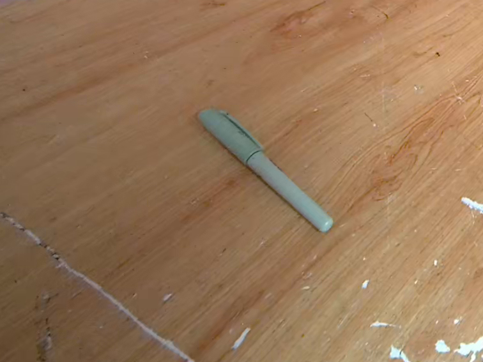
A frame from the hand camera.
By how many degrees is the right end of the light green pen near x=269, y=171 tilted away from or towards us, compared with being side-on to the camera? Towards us by 28°.
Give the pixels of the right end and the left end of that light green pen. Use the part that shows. x=329, y=230 and x=205, y=109
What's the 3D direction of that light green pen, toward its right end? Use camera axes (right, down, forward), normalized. [0.60, 0.65, -0.47]
